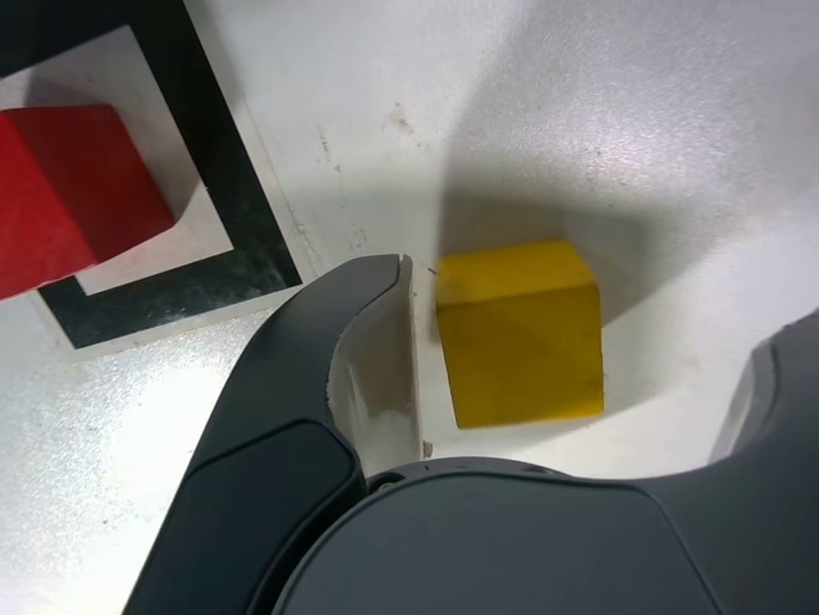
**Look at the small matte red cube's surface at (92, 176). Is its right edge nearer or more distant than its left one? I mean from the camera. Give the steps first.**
Normal (right, down, forward): x=0.94, y=-0.26, z=-0.21
Result: more distant

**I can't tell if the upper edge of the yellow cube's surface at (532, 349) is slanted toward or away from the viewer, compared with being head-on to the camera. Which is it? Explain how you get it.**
Normal (right, down, forward): x=-0.05, y=0.29, z=-0.95
Result: toward the viewer

